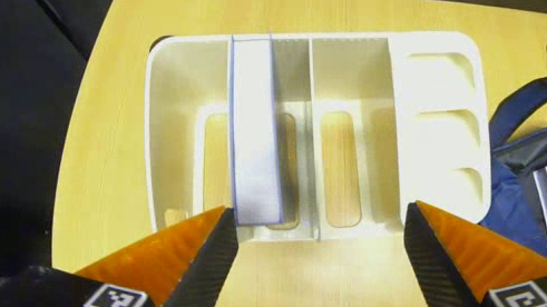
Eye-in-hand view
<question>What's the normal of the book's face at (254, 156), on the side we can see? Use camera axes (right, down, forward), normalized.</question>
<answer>(-0.13, -0.13, -0.98)</answer>
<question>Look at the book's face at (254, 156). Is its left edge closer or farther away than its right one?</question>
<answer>Farther away</answer>
